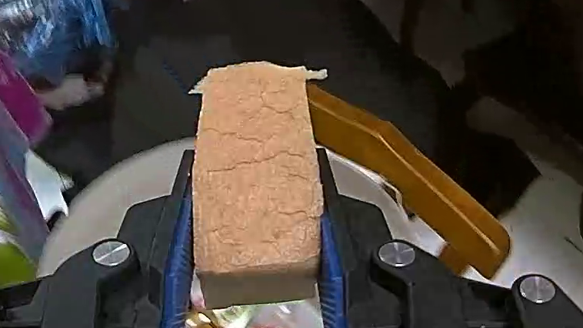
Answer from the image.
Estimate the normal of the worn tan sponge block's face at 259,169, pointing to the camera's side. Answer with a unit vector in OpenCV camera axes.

x=0.00, y=-0.56, z=-0.83

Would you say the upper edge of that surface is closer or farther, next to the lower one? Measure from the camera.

Farther.

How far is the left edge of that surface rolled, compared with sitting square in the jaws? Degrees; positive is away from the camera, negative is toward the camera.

3

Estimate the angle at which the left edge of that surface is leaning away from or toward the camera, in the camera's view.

Away from the camera by 3°.

